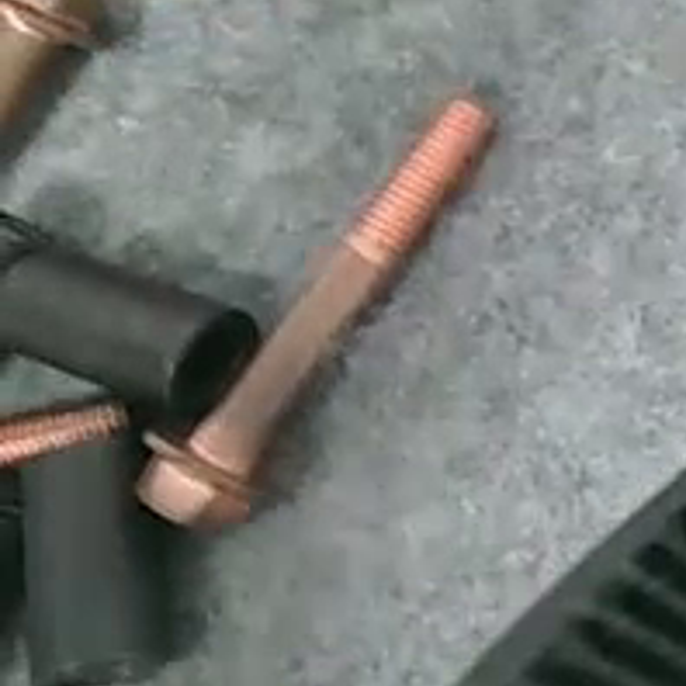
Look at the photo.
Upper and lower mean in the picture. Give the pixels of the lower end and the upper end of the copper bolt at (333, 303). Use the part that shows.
(172, 520) and (480, 105)
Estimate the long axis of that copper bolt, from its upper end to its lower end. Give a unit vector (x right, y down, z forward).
[-0.54, 0.84, 0.00]
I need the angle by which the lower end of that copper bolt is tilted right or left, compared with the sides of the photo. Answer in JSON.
{"direction": "left", "degrees": 37}
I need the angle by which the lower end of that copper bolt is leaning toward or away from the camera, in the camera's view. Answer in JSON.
{"direction": "toward", "degrees": 1}
